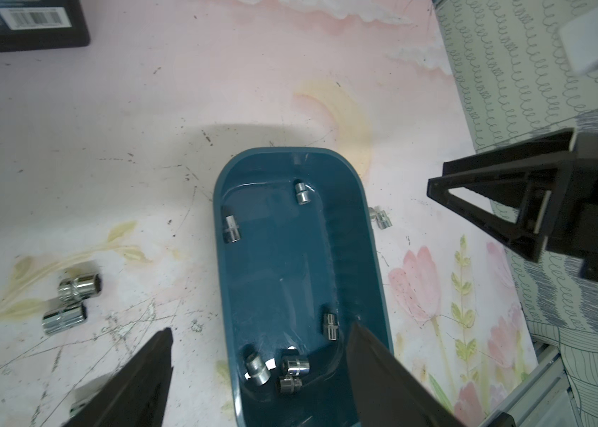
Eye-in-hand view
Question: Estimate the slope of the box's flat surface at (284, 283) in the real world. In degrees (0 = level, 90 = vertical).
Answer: 1°.

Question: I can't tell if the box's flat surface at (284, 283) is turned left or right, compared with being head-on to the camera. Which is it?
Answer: Right.

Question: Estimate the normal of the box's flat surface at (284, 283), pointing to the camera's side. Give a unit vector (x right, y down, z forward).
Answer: [0.49, -0.14, -0.86]

